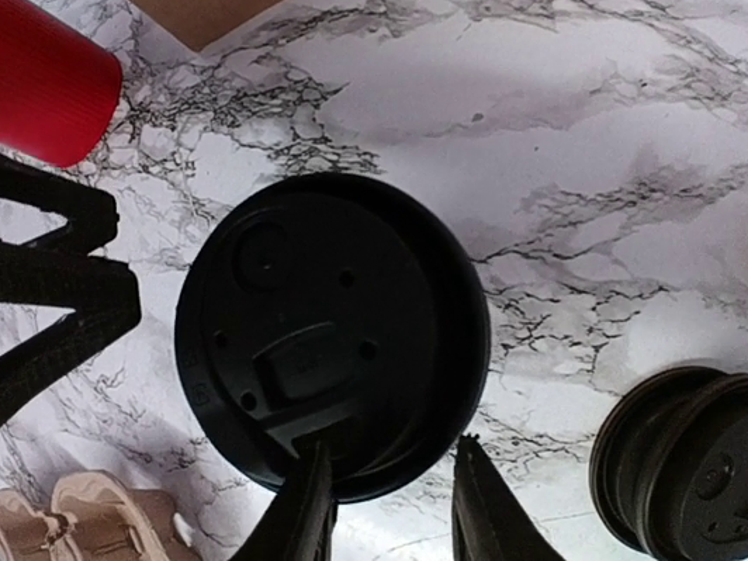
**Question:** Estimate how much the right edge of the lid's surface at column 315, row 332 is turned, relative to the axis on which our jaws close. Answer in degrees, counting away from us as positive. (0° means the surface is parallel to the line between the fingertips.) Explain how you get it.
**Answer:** Normal (right, down, forward): x=-0.36, y=-0.12, z=-0.92
Line between the fingertips: x=1.00, y=-0.01, z=-0.03
Result: -20

